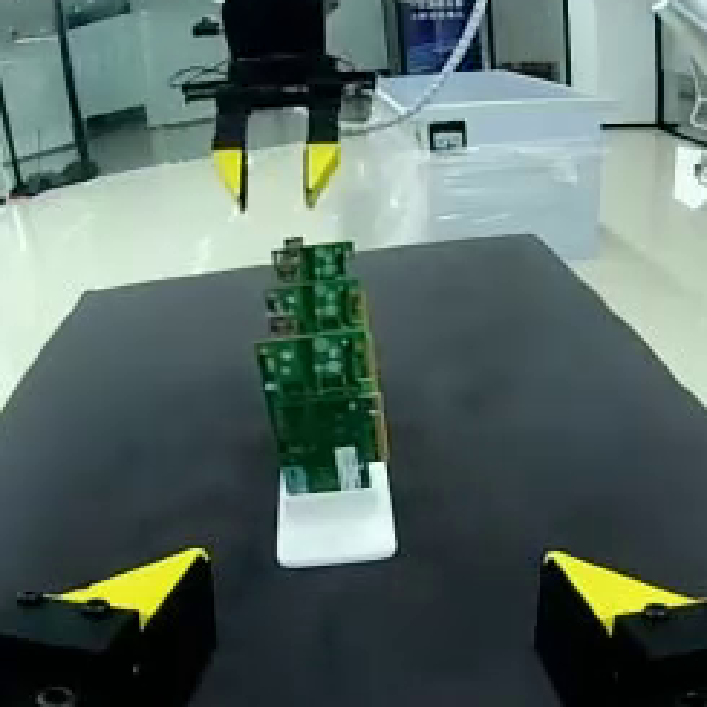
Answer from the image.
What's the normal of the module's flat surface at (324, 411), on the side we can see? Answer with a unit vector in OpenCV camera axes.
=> x=0.05, y=0.46, z=-0.89
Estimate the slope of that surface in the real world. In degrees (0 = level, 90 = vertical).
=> 89 degrees.
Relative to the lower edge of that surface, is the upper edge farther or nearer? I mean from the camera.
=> Nearer.
